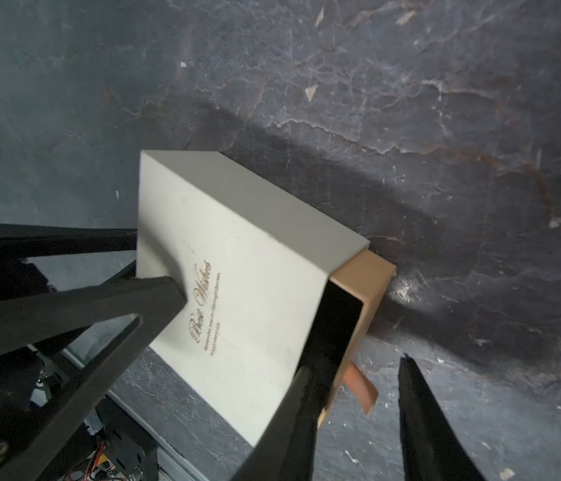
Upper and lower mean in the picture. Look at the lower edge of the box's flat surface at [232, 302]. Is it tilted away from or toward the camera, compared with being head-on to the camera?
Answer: away
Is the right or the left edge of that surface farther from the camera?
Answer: left
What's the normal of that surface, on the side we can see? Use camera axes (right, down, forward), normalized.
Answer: (-0.63, 0.23, -0.74)
